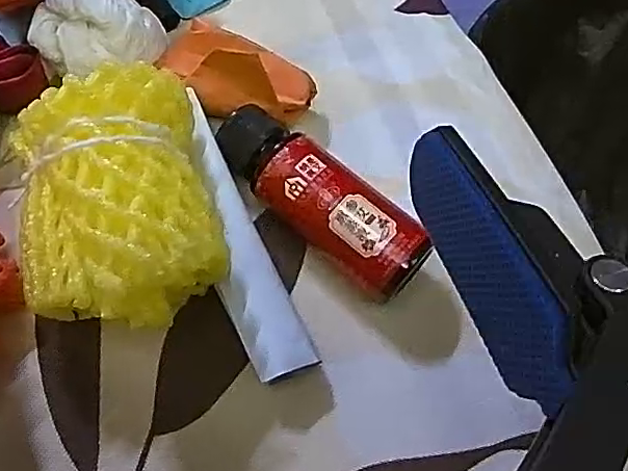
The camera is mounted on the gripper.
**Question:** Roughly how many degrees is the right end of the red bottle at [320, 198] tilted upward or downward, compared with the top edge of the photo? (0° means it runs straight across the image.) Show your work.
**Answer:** Ends: right [416, 272]; left [224, 122]
Result: down by 38°

